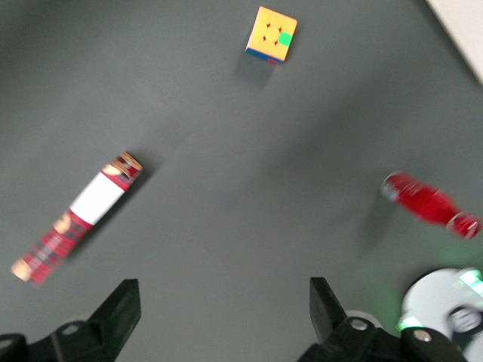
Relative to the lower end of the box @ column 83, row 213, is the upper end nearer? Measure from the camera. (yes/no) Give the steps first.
Ends: upper column 134, row 158; lower column 22, row 280
Axis, lower to upper (right, down, forward): x=0.70, y=-0.71, z=-0.09
Result: yes
